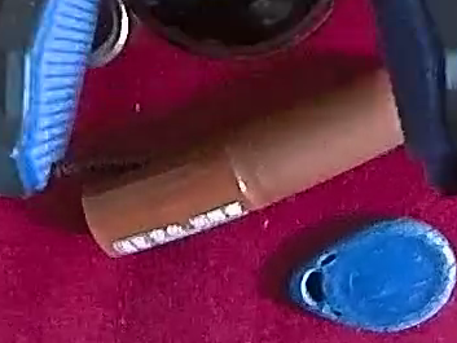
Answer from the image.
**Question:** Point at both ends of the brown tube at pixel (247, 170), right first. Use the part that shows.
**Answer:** (399, 96) and (90, 231)

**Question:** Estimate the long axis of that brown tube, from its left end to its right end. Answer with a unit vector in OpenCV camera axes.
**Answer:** (0.90, -0.42, -0.14)

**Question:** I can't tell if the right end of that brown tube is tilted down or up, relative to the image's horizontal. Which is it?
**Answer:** up

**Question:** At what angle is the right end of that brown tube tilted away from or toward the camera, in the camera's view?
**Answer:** toward by 7°

